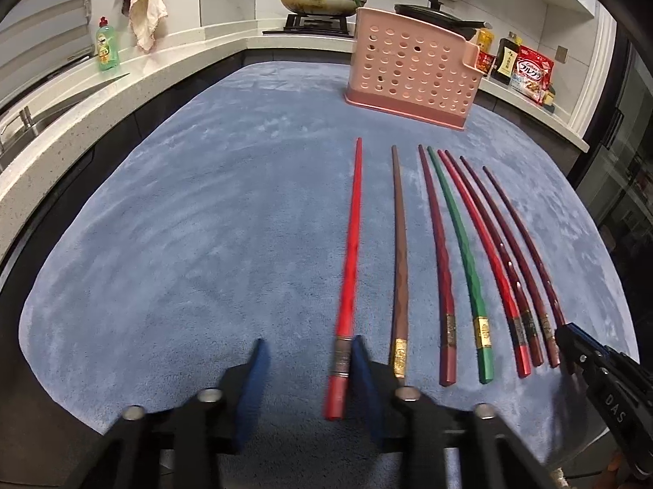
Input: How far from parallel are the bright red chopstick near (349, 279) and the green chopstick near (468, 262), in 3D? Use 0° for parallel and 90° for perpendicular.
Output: 1 degree
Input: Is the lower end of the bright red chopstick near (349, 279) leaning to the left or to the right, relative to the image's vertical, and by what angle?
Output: 5 degrees to the left
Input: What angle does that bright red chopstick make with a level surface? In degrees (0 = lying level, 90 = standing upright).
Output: 0 degrees
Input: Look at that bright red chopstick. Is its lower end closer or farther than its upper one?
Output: closer
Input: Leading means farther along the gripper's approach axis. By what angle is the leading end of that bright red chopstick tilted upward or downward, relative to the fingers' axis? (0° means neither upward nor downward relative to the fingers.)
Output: 41 degrees upward
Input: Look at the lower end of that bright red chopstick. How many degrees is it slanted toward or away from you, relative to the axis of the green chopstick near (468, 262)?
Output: 0 degrees
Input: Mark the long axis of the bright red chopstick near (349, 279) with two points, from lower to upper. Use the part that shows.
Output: (332, 420) and (358, 137)
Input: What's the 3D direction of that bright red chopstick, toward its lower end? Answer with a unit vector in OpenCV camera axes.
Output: x=-0.12, y=0.75, z=-0.65
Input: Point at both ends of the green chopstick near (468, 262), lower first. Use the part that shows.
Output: (487, 383) and (428, 146)
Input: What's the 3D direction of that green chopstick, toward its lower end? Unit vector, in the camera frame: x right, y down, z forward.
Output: x=-0.10, y=0.75, z=-0.65
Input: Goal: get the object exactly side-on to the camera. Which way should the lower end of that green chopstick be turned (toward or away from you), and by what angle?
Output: turn it 43 degrees away from me
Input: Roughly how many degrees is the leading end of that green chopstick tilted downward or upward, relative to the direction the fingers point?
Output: 41 degrees upward
